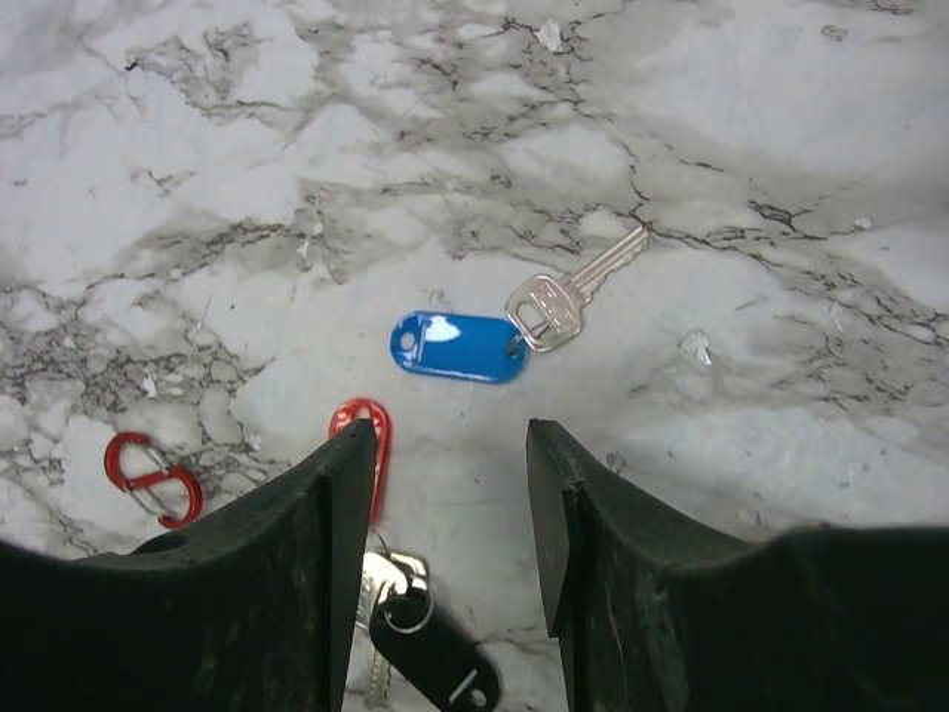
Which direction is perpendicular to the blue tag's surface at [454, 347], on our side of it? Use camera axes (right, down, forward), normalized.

(-0.32, -0.10, -0.94)

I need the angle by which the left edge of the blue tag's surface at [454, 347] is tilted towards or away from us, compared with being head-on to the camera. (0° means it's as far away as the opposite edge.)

21° away.

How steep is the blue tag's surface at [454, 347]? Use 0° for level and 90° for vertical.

3°.

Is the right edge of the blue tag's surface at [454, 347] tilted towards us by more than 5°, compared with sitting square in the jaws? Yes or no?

Yes.

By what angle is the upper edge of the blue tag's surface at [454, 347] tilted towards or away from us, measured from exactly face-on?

7° away.

